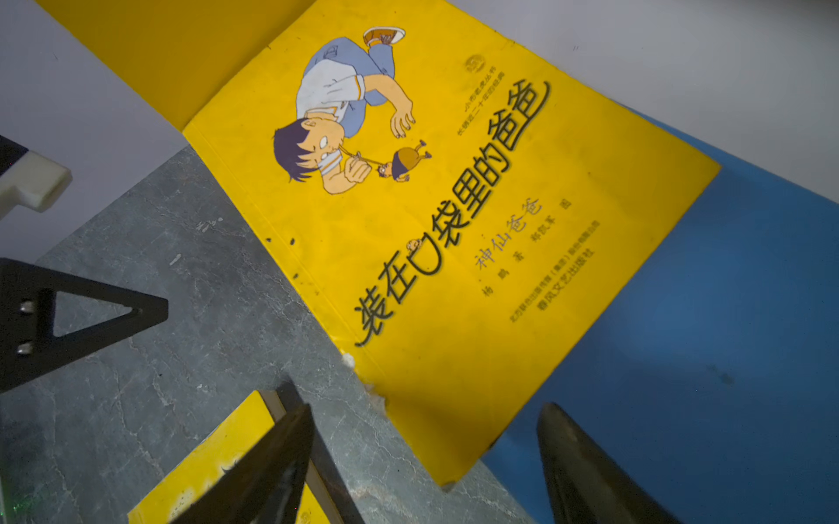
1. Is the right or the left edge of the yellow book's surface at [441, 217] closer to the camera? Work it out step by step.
Normal (right, down, forward): x=-0.21, y=-0.27, z=-0.94
Result: Right.
